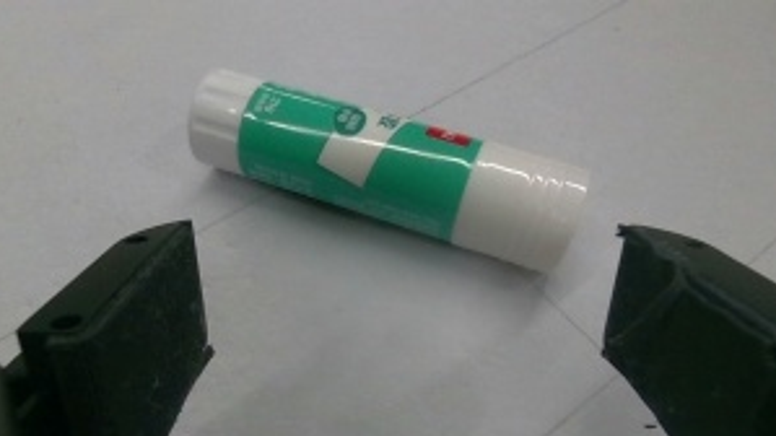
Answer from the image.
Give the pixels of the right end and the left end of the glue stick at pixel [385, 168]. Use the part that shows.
[574, 227] and [191, 109]
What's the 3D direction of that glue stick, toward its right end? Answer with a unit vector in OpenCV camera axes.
[0.94, 0.30, -0.17]
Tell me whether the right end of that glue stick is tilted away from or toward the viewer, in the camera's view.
toward
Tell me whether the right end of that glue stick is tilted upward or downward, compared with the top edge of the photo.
down
